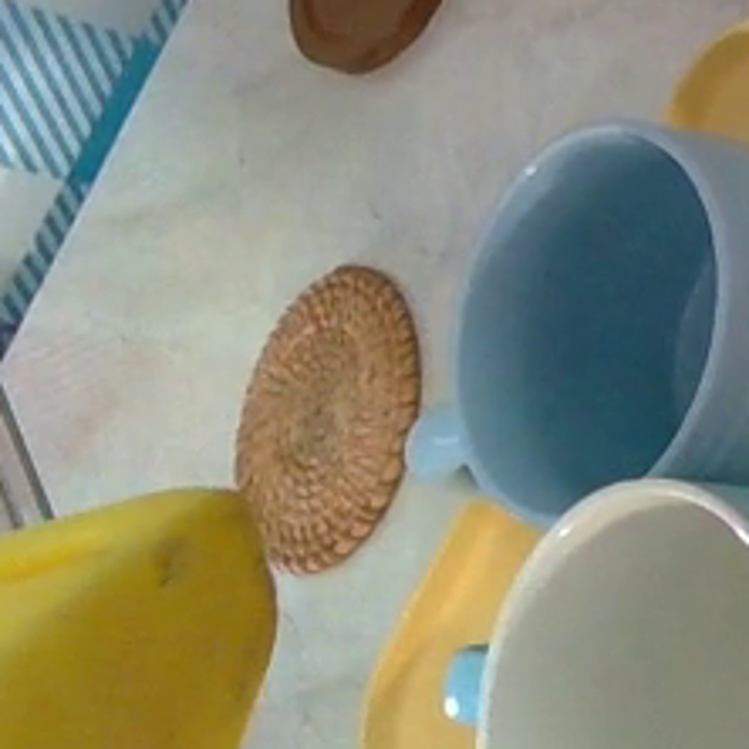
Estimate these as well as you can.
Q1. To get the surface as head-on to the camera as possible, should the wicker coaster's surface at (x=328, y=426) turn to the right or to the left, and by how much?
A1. turn it 58 degrees right

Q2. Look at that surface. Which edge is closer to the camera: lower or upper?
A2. lower

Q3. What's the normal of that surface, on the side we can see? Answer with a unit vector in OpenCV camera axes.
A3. [-0.82, -0.13, -0.55]

